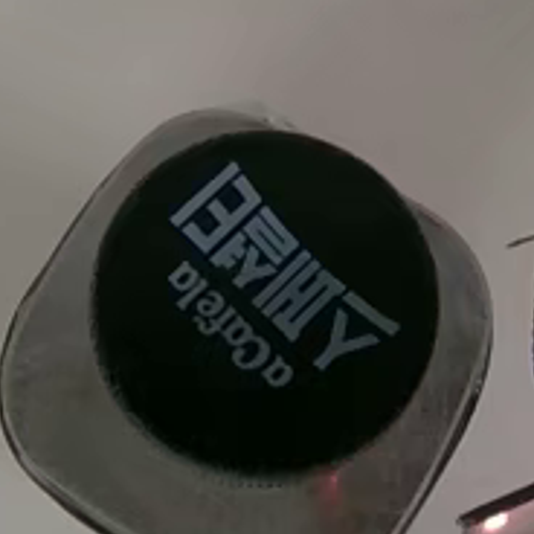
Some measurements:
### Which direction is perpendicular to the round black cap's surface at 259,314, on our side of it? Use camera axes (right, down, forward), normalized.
(0.08, -0.17, -0.98)

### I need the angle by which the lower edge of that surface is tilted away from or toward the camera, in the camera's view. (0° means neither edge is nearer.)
Toward by 7 deg

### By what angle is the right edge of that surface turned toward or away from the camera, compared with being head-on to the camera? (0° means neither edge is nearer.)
Away by 4 deg

